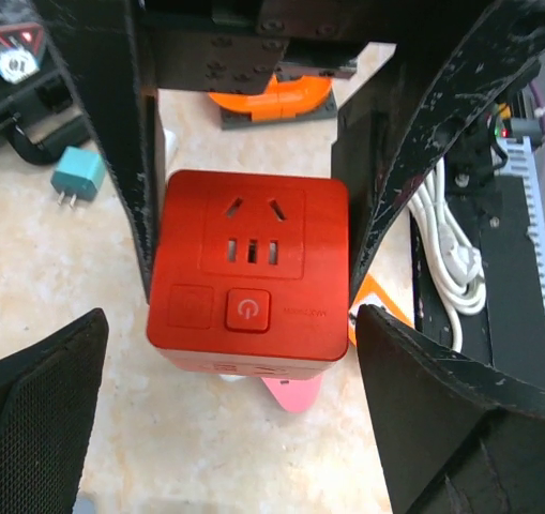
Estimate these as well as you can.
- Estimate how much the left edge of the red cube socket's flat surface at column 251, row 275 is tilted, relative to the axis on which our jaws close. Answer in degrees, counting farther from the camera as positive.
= 0
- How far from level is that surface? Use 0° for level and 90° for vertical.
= 2 degrees
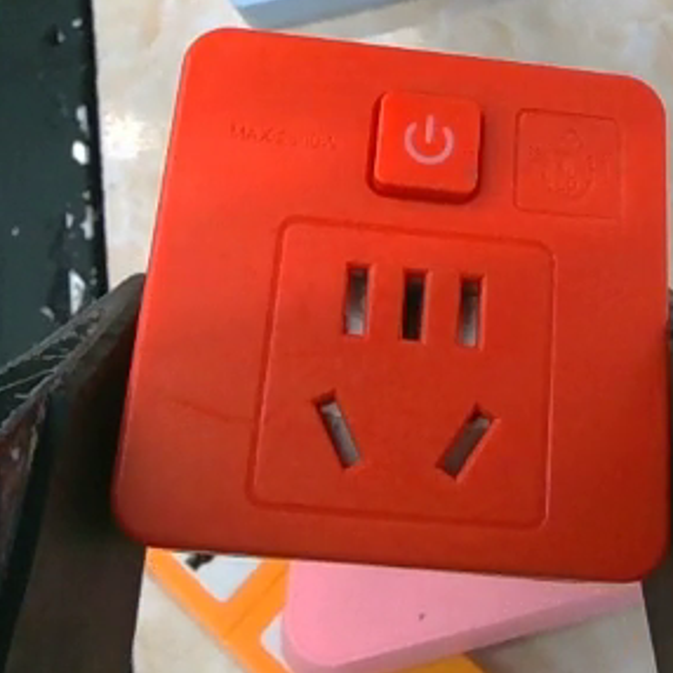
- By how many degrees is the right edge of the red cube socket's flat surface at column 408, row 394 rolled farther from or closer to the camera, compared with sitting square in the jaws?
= 5 degrees farther
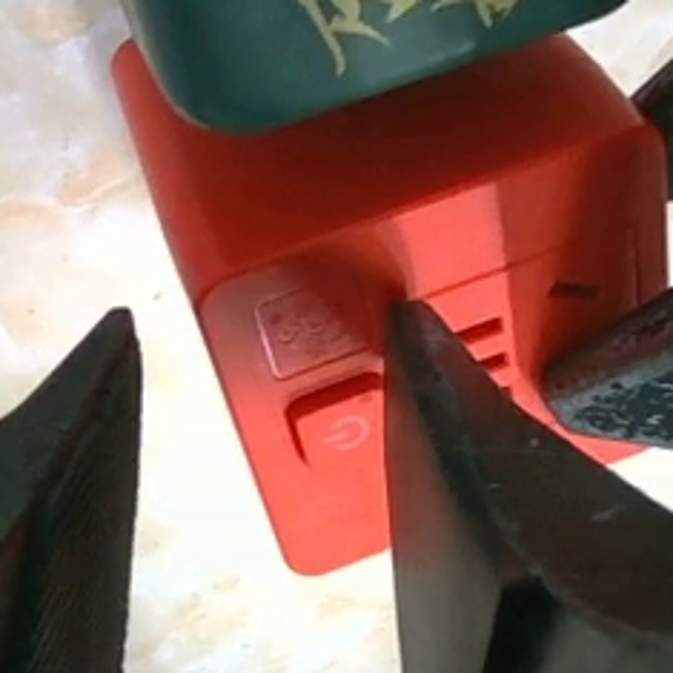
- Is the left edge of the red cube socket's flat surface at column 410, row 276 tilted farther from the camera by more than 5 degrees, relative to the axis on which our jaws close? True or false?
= False
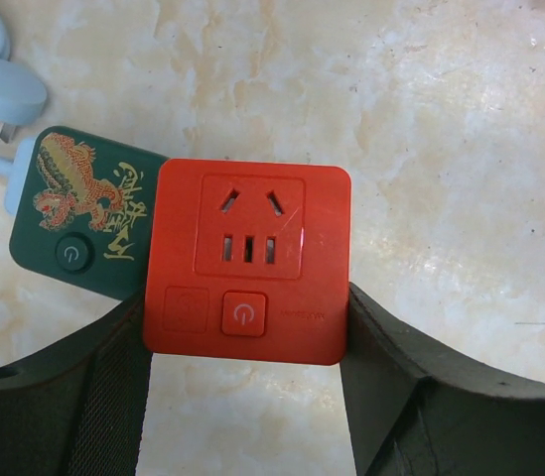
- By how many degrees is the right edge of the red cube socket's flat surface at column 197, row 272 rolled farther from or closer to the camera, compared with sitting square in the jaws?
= 2 degrees closer
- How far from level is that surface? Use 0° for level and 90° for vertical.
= 14 degrees
